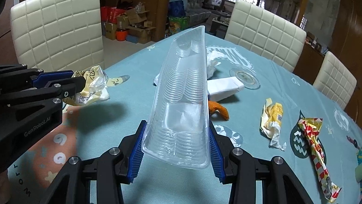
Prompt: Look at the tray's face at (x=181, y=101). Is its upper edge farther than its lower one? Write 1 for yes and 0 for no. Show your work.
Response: Normal (right, down, forward): (0.01, -0.56, -0.83)
Result: 1

